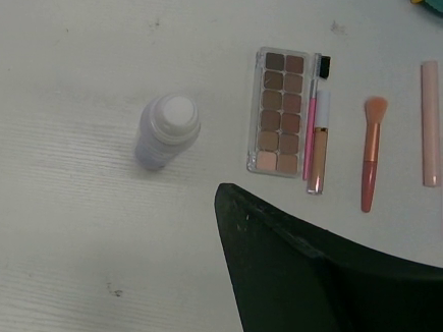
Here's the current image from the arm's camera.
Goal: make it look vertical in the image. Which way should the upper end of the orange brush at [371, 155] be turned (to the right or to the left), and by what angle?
Turn it 6 deg left.
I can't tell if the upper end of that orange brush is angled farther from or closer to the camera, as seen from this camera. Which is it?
Farther.
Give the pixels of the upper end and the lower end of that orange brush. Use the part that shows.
[376, 97] and [365, 212]
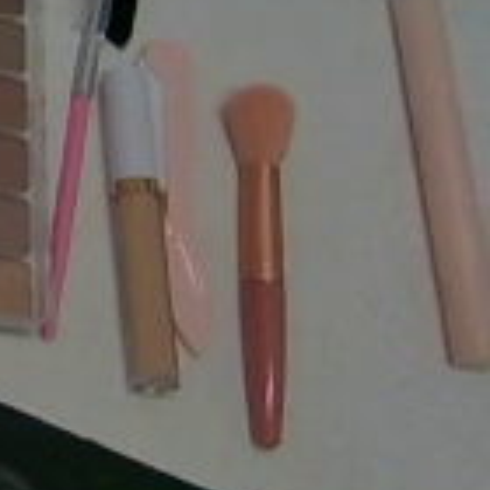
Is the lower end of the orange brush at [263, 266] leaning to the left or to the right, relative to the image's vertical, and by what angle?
2 deg right.
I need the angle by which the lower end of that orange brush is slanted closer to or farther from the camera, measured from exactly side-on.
21 deg closer.
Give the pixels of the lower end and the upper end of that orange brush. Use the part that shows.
[268, 449] and [257, 85]
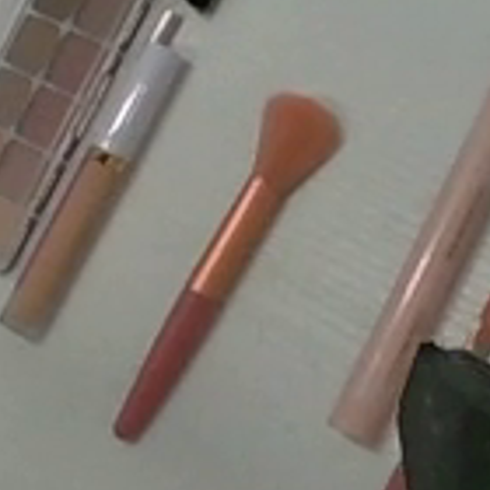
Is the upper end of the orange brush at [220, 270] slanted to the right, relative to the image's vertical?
Yes.
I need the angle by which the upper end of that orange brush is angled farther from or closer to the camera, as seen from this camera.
3 deg closer.
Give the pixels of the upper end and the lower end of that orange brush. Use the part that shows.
[318, 100] and [121, 439]
